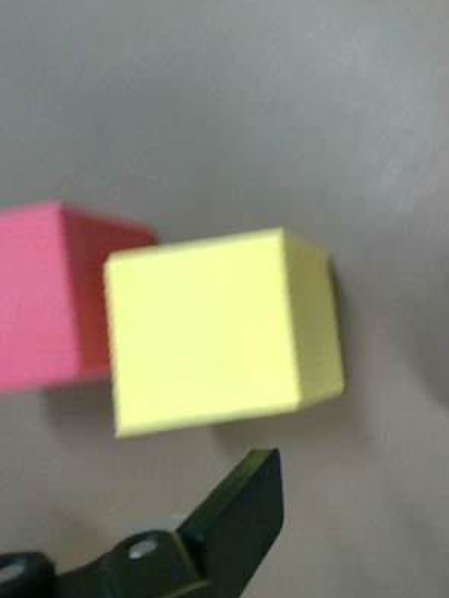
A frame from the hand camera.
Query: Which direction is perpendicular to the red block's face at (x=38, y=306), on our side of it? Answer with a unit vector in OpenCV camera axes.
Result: [-0.39, -0.05, -0.92]
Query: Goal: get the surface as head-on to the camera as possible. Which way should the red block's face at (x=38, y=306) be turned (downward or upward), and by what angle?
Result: turn it 3° down
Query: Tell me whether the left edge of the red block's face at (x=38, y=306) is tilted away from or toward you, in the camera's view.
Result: away
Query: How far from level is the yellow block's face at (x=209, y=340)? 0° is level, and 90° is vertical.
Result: 1°
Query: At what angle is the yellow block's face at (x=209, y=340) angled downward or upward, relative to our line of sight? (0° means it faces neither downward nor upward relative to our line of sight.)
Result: 0°
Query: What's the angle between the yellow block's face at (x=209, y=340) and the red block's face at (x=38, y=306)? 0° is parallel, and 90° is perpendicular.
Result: 1°
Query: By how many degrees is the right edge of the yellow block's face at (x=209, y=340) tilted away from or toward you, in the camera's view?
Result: 25° toward
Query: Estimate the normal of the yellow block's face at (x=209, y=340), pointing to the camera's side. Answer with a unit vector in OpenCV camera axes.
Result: [-0.40, -0.06, -0.92]
